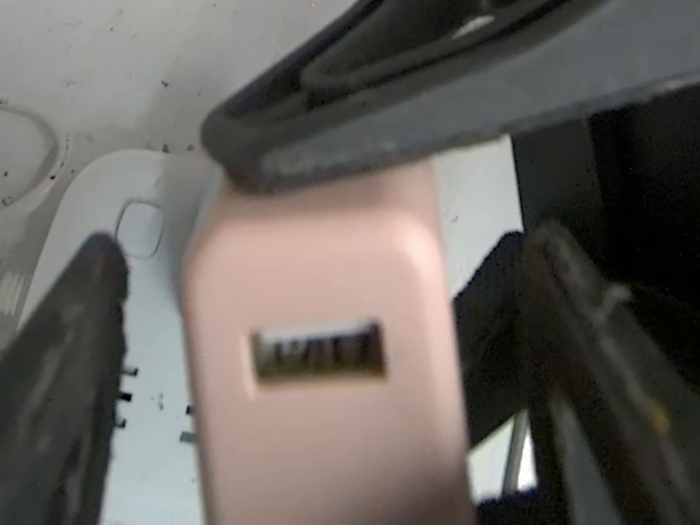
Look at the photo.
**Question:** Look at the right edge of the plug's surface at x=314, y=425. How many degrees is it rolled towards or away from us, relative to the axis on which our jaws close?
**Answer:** towards by 6°

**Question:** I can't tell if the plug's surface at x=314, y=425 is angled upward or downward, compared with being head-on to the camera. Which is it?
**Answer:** down

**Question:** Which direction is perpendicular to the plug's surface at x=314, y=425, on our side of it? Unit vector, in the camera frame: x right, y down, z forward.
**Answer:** (-0.06, 0.43, -0.90)

